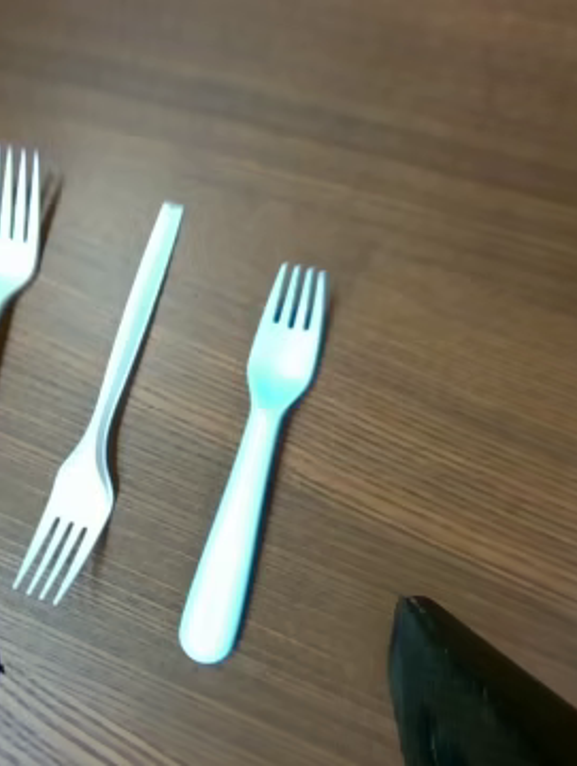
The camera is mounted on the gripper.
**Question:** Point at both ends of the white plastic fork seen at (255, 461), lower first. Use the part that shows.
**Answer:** (200, 662) and (308, 268)

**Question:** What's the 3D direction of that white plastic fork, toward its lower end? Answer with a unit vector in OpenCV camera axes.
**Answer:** x=-0.26, y=0.96, z=-0.04

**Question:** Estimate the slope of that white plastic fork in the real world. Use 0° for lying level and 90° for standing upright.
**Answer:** 0°

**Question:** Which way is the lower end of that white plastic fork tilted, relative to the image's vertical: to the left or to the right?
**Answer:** To the left

